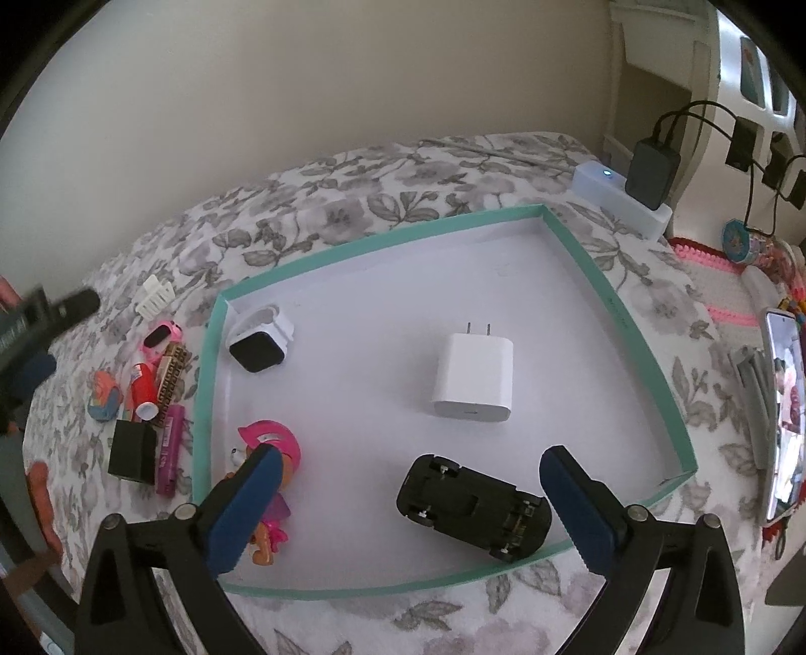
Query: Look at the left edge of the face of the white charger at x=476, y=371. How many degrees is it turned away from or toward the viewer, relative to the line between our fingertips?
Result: 8 degrees away.
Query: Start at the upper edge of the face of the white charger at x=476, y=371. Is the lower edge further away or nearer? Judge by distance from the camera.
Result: Nearer.
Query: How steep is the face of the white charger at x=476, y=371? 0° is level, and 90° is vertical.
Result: 2 degrees.
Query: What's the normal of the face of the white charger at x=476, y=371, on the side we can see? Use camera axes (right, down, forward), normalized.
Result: x=-0.15, y=-0.56, z=-0.81
